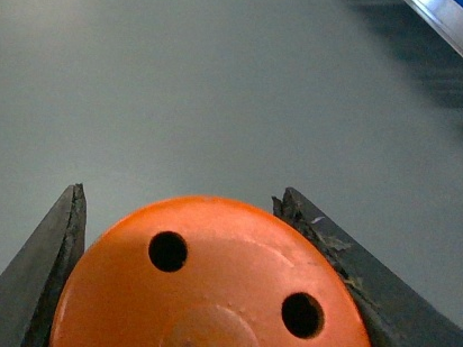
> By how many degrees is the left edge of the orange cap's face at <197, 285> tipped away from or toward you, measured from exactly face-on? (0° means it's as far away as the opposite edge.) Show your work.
Normal (right, down, forward): [0.14, -0.41, -0.90]
Result: 5 degrees toward
